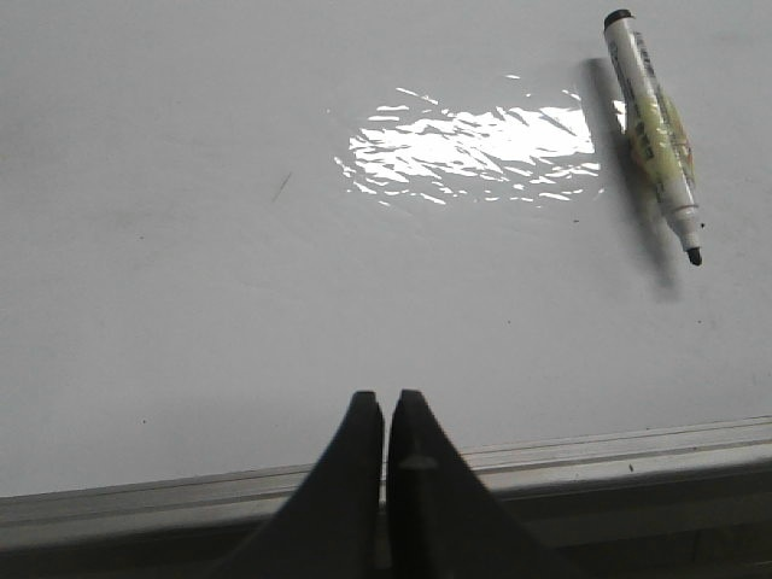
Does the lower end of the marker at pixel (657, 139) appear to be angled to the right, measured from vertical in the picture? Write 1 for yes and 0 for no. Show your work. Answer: Ends: lower (699, 264); upper (615, 11)
Result: 1
